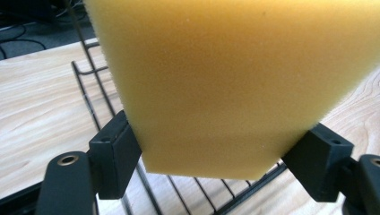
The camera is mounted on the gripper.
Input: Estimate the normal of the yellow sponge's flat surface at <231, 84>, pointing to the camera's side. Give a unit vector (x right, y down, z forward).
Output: (-0.06, 0.80, -0.60)
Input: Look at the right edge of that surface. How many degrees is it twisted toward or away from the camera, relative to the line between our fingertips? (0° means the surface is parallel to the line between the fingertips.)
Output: toward the camera by 3 deg
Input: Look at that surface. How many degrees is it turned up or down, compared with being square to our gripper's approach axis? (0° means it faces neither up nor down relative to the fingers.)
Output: down by 36 deg
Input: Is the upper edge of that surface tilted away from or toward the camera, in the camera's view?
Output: toward the camera
